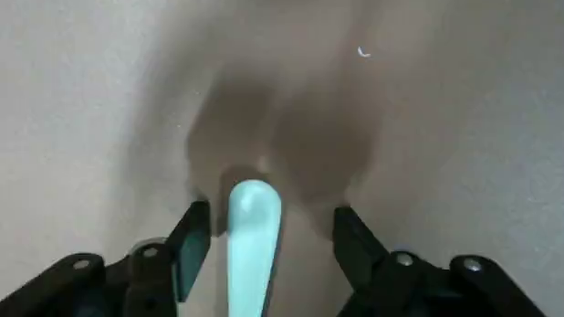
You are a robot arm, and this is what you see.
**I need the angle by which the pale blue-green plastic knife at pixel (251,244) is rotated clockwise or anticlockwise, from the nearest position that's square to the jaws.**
clockwise by 6 degrees

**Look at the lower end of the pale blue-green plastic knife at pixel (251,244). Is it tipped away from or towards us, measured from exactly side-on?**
away from us

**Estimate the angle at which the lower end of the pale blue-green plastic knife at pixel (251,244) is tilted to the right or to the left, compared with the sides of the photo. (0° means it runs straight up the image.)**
to the left by 4 degrees

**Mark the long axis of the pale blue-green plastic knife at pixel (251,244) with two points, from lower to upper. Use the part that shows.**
(246,316) and (256,180)

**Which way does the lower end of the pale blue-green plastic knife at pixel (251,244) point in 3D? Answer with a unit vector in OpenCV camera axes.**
x=-0.09, y=0.89, z=0.44

